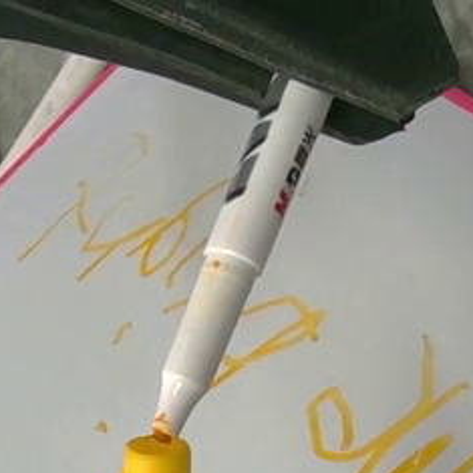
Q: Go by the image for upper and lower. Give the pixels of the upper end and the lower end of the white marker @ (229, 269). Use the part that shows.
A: (303, 84) and (161, 438)
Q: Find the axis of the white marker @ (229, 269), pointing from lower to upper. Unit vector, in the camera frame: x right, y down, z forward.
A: x=0.36, y=-0.88, z=0.31
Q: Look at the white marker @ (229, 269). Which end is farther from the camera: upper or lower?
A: The upper end.
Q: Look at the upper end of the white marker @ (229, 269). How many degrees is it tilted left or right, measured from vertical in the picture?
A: Right by 22°.
